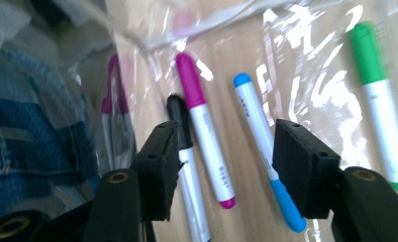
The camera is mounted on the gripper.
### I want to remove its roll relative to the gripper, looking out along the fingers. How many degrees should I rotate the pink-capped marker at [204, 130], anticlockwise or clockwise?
Turn it 19 degrees clockwise

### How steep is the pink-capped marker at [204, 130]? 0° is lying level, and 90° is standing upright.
3 degrees

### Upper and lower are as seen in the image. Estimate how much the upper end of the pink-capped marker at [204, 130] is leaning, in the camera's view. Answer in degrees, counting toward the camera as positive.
-1

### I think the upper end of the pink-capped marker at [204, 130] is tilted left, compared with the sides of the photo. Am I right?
Yes

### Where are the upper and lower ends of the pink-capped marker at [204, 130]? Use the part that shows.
[180, 53] and [229, 208]

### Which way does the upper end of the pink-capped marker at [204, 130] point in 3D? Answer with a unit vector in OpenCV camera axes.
x=-0.30, y=-0.95, z=0.06

